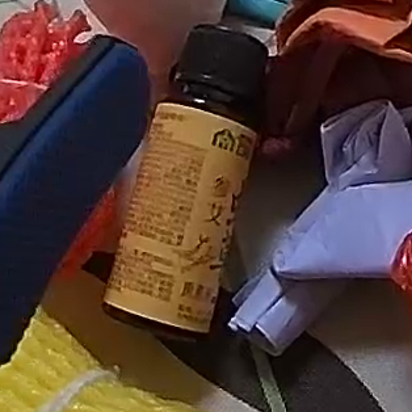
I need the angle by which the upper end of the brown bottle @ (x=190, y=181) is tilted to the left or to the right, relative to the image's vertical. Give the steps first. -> Ends: upper (x=233, y=30); lower (x=151, y=331)
Result: 15 deg right.
